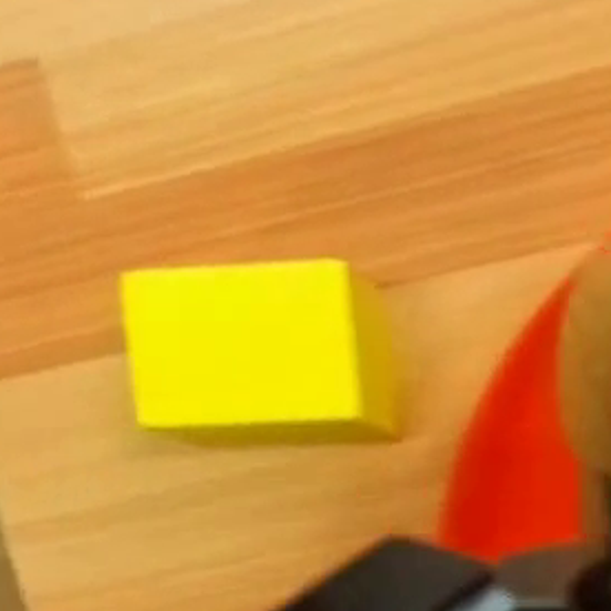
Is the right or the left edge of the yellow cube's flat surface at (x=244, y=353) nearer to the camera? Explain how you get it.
Normal (right, down, forward): (-0.25, 0.13, -0.96)
Result: the right edge
